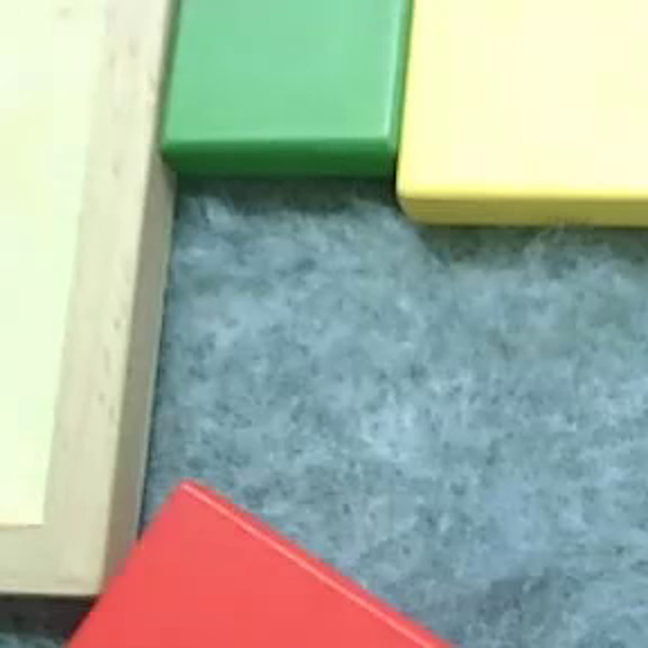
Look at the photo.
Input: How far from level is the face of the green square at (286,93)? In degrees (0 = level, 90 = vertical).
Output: 2 degrees.
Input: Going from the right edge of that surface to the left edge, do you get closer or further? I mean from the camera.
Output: Further.
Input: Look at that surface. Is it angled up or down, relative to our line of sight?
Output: Up.
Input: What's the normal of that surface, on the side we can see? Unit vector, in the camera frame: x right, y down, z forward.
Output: [-0.31, -0.35, -0.88]
